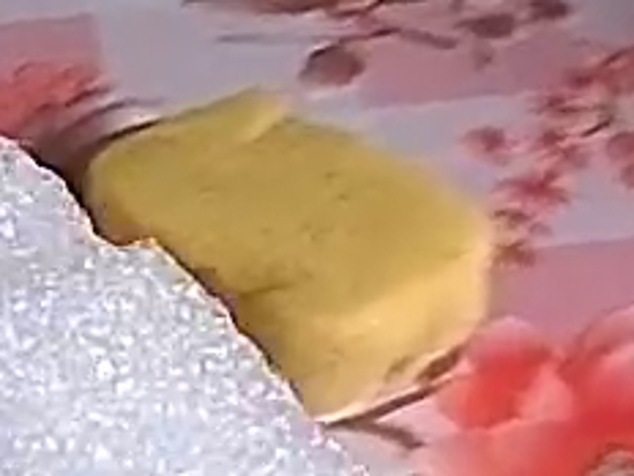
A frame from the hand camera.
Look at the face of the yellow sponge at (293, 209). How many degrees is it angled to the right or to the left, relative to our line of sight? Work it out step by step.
Normal (right, down, forward): [0.03, -0.79, -0.61]
Result: to the right by 2°
